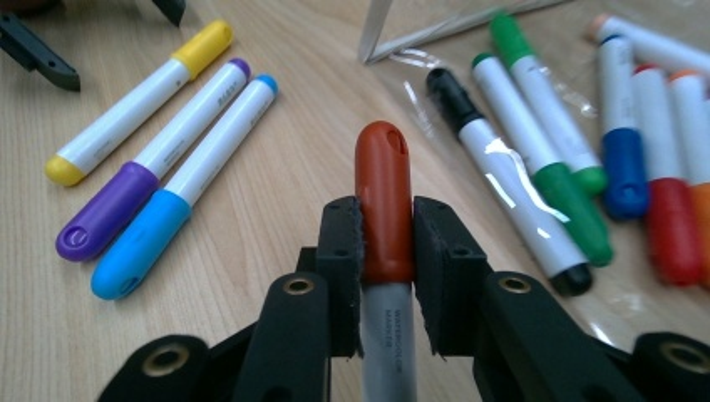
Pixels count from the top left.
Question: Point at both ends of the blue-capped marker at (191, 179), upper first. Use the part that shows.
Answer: (272, 78) and (98, 296)

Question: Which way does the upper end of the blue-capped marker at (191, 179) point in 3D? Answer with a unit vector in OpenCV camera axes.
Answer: x=0.36, y=-0.77, z=0.53

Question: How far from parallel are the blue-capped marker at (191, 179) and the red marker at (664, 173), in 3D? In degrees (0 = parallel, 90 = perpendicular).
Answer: 3 degrees

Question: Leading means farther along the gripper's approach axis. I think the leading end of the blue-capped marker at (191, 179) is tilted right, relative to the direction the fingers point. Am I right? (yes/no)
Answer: Yes

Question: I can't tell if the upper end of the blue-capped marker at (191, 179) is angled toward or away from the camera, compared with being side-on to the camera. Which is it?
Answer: Away from the camera

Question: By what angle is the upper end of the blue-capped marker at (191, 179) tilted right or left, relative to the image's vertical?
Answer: 39 degrees right

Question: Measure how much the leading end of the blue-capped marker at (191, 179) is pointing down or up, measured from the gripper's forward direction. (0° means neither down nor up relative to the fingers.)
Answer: 38 degrees up

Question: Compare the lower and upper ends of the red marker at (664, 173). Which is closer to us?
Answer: The lower end

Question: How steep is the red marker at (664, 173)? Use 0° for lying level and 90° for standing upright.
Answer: 1 degree

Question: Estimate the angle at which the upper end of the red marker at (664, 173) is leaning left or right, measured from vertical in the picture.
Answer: 9 degrees left

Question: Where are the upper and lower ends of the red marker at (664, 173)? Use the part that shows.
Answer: (647, 64) and (681, 284)

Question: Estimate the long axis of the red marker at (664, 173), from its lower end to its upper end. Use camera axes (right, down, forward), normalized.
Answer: x=0.32, y=-0.79, z=0.51

